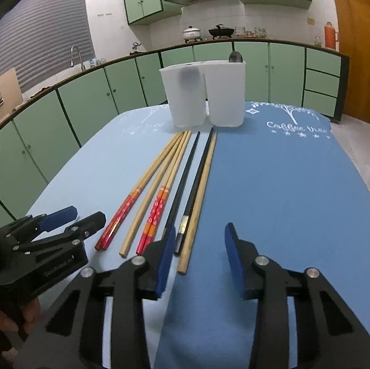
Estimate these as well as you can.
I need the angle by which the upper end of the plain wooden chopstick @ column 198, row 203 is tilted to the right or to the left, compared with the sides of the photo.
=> right by 14 deg
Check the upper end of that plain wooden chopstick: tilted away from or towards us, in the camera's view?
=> away
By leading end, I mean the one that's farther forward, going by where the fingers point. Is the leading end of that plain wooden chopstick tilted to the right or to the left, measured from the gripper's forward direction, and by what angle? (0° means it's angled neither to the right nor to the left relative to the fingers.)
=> right by 12 deg
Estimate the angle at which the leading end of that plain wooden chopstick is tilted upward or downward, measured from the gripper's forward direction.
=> up by 31 deg
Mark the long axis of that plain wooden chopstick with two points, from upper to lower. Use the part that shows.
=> column 215, row 131 and column 181, row 273
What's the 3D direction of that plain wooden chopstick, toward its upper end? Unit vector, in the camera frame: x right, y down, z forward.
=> (0.24, -0.69, 0.68)
